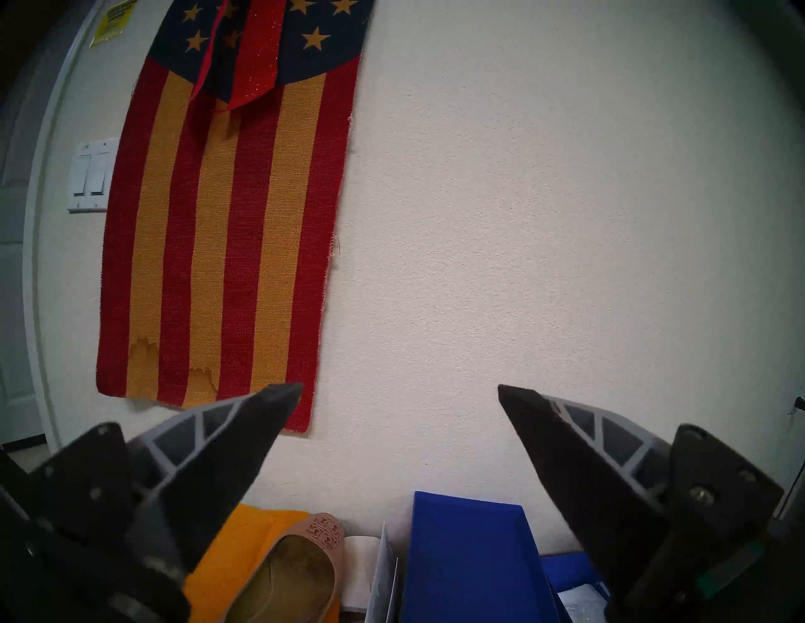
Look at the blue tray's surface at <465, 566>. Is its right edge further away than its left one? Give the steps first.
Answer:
Normal (right, down, forward): (0.14, -0.97, -0.18)
Result: Yes.
